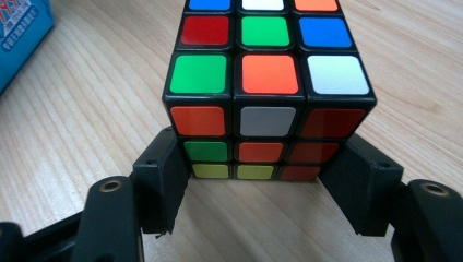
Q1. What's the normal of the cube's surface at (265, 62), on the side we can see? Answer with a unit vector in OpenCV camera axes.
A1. x=0.00, y=-0.46, z=-0.89

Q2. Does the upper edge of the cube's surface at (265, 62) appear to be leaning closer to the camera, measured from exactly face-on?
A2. nope

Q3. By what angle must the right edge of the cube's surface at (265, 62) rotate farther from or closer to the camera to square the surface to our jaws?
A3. turn it 1° farther from the camera

